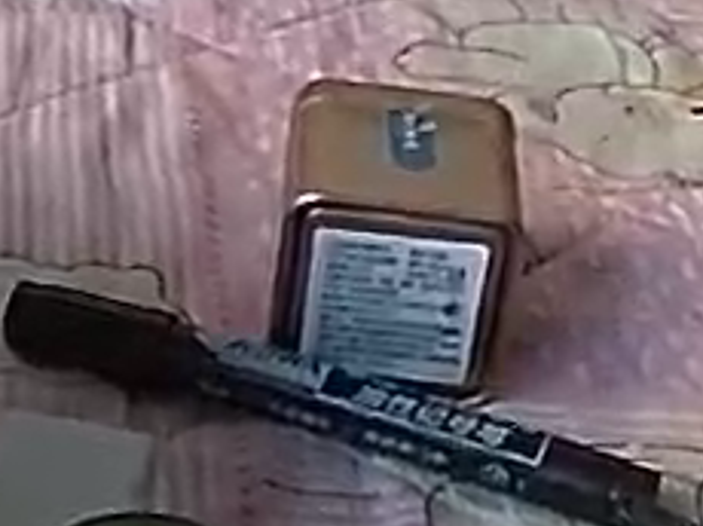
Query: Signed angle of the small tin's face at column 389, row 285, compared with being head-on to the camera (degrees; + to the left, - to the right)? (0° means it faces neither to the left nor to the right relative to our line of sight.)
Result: 0
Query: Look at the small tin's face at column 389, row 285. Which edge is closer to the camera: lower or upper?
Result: Upper.
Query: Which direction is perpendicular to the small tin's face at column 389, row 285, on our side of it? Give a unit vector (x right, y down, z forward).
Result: [-0.01, 0.53, -0.85]
